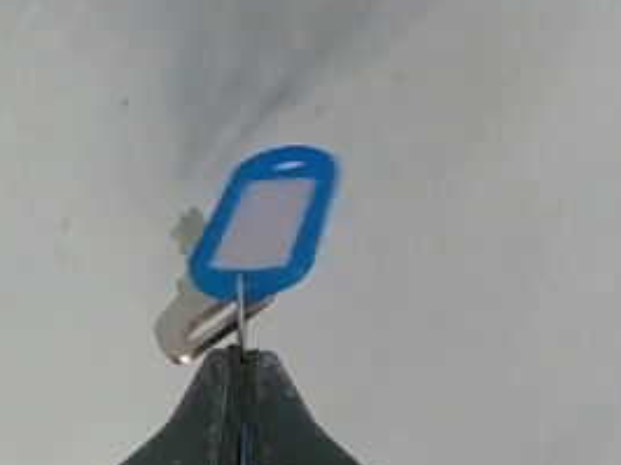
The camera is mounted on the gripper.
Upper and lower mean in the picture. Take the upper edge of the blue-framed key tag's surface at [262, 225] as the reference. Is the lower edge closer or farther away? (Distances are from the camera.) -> closer
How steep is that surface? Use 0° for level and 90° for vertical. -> 84 deg
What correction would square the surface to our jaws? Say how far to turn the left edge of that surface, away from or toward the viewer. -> turn it 6 deg toward the viewer
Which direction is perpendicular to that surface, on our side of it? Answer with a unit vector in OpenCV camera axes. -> [-0.07, -0.82, -0.57]
